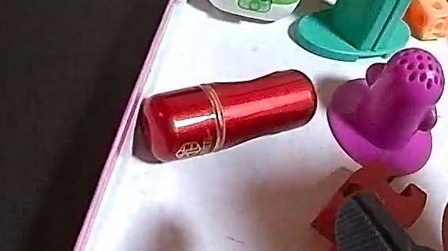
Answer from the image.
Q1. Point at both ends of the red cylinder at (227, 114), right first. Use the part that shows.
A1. (317, 92) and (136, 135)

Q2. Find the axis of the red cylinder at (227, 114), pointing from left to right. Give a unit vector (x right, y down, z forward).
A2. x=0.86, y=-0.20, z=0.46

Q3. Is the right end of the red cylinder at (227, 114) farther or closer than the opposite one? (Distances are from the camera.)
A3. farther

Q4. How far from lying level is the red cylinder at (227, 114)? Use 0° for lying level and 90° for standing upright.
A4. 2°

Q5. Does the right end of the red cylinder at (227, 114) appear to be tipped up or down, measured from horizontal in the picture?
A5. up

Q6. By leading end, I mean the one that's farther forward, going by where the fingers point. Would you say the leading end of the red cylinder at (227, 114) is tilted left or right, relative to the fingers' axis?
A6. right

